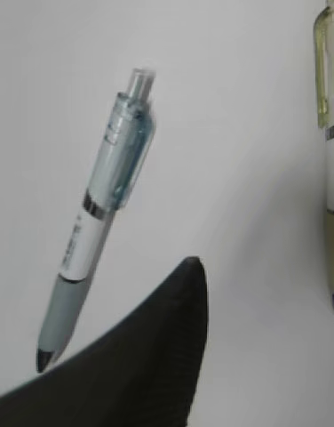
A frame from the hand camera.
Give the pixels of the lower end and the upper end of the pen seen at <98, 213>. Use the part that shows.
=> <43, 372> and <147, 70>
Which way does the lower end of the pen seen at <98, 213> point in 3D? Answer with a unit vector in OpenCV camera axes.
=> [-0.32, 0.87, 0.38]
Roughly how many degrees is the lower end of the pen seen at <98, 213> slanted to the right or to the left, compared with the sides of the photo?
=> left by 19°
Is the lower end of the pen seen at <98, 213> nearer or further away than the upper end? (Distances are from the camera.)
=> further away
